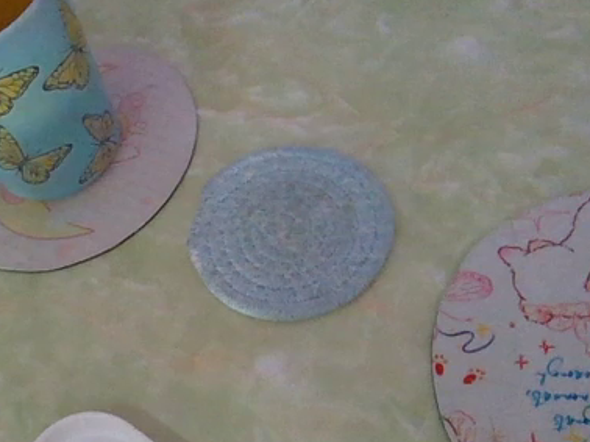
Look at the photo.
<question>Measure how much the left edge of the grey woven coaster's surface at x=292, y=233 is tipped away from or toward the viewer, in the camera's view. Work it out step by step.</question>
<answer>Normal (right, down, forward): (-0.07, -0.57, -0.82)
Result: 5° away</answer>
